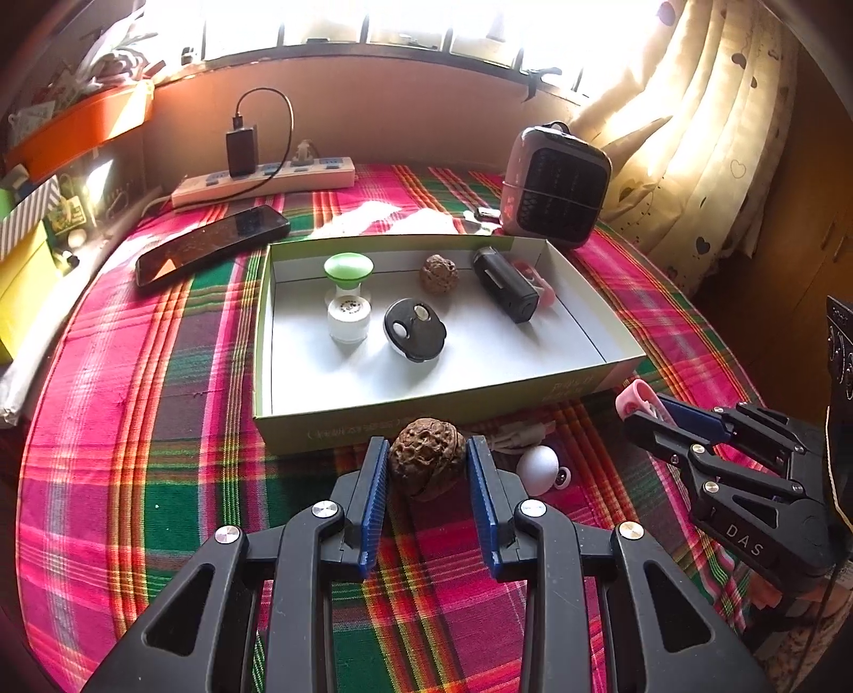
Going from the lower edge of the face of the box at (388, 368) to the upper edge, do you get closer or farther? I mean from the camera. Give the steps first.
Normal (right, down, forward): (0.16, -0.67, -0.73)
Result: farther
